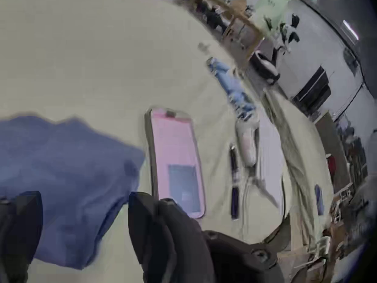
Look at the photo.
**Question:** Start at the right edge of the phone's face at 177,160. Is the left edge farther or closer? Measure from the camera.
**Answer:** closer

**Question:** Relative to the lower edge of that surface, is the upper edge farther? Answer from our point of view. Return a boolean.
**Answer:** true

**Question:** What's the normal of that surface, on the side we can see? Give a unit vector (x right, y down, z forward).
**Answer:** (0.62, -0.45, -0.63)

